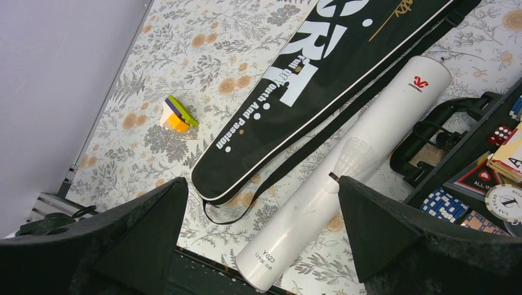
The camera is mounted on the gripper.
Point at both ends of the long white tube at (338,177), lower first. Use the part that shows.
(247,281) and (438,62)
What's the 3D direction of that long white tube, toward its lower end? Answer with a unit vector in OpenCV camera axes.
x=-0.66, y=0.75, z=0.01
